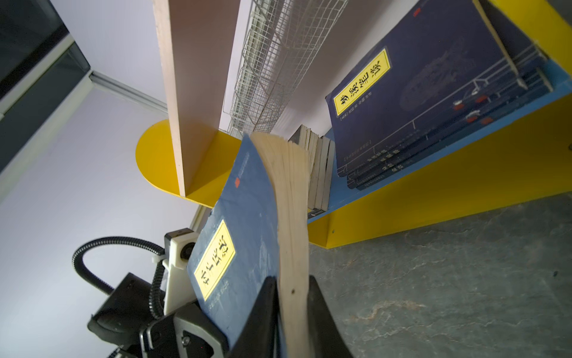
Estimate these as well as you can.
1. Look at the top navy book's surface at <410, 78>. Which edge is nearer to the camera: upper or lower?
lower
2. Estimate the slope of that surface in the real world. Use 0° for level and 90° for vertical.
12°
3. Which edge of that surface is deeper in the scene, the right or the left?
left
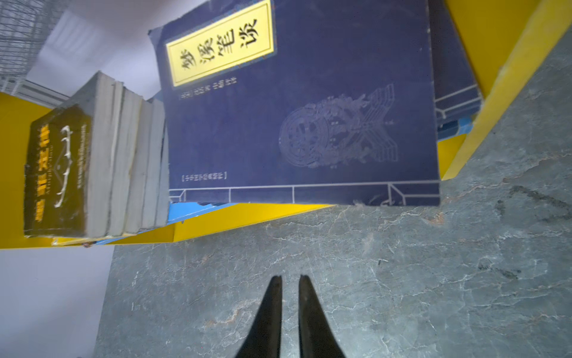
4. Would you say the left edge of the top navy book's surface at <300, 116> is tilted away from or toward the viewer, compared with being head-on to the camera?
away
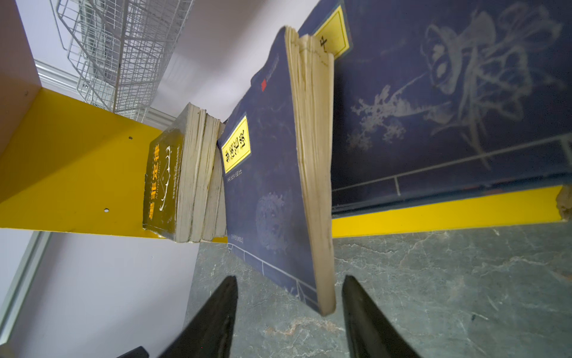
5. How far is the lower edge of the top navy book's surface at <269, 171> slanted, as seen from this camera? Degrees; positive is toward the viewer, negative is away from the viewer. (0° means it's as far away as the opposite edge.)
-3
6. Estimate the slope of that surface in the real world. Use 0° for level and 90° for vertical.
19°
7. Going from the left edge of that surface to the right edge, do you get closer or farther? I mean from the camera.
closer
